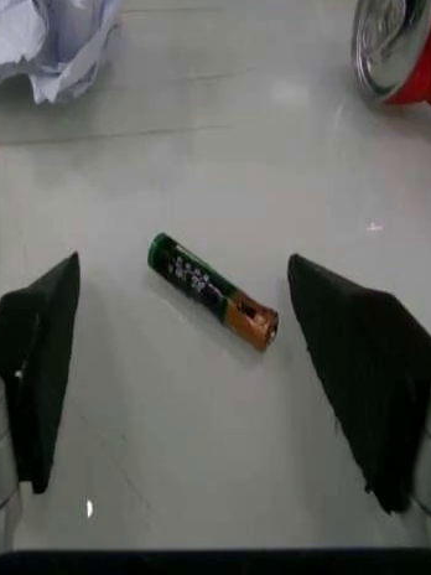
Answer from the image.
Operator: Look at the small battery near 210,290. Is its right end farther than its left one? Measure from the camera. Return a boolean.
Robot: False
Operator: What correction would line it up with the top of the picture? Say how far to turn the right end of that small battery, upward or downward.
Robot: Turn it 38 degrees upward
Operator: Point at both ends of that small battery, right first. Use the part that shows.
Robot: 273,339 and 151,243
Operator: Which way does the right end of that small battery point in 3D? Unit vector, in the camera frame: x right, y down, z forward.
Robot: [0.83, 0.48, -0.29]
